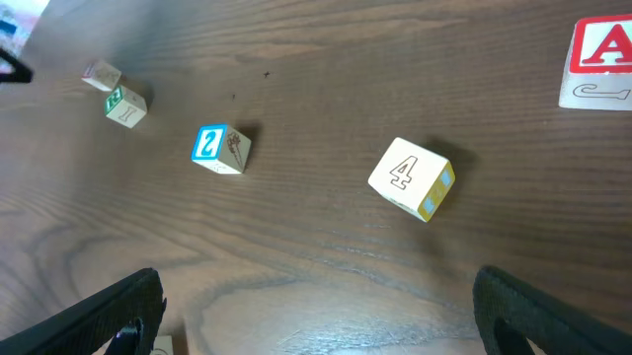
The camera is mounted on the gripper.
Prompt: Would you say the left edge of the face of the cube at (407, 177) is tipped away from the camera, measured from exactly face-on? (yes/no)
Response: yes

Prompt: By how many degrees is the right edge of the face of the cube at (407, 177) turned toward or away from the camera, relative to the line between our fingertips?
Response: 27° toward

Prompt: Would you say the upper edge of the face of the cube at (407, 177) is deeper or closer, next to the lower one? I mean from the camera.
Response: deeper

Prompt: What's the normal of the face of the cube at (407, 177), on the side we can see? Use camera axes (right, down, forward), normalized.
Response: (-0.46, -0.28, -0.84)

